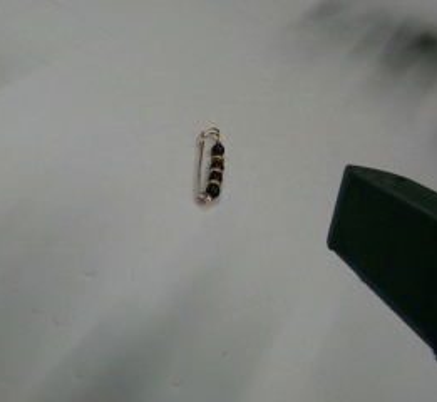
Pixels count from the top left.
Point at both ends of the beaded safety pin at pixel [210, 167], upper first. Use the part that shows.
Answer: [211, 128] and [209, 205]
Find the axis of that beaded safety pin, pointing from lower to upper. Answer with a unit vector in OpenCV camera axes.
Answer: (0.01, -0.76, 0.65)
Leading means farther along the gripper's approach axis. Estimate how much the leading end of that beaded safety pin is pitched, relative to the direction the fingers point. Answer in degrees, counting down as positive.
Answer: -33
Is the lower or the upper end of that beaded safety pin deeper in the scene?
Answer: the upper end
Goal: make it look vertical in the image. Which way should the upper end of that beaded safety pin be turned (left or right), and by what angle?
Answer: turn it 2 degrees left
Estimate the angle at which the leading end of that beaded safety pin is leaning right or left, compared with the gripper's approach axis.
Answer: 11 degrees right
